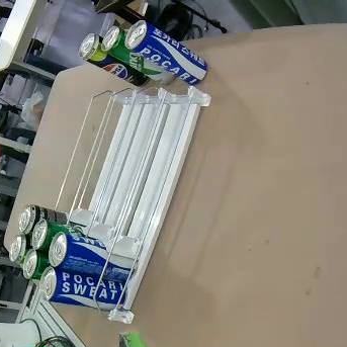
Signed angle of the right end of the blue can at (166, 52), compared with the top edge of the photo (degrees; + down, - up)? 32
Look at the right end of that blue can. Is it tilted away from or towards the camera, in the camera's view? Away
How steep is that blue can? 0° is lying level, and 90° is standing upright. 88°
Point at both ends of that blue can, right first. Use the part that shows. (203, 77) and (128, 30)
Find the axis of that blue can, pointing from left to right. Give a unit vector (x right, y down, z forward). x=0.70, y=0.32, z=0.63
